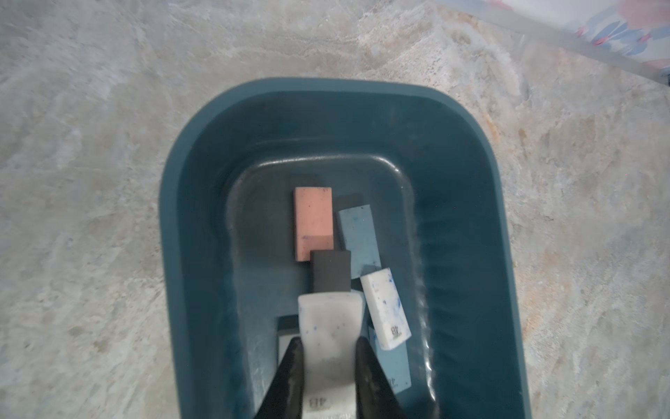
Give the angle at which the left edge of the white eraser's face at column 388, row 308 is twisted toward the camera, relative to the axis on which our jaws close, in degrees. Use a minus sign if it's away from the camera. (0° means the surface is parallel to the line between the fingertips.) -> 33
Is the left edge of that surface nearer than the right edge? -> yes
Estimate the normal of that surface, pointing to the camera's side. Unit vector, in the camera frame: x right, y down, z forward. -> (0.55, -0.36, -0.75)
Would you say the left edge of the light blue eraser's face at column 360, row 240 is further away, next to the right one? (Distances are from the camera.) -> no
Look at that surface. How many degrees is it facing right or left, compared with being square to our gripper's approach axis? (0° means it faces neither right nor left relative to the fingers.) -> 21 deg right
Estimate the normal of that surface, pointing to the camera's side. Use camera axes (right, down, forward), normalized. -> (0.34, -0.05, -0.94)
